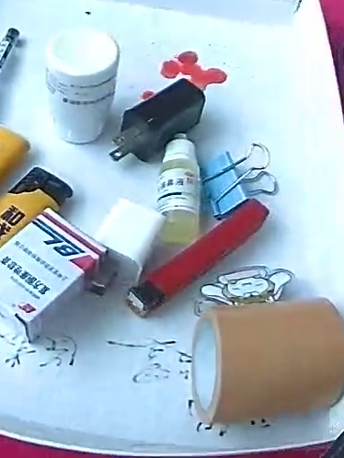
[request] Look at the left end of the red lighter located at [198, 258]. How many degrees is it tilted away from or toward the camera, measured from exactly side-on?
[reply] toward the camera by 27°
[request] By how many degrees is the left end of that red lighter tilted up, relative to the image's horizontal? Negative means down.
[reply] -37
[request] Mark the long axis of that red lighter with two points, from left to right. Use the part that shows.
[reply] [129, 307] and [264, 204]
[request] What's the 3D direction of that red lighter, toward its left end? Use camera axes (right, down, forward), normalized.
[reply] (-0.71, 0.54, -0.45)
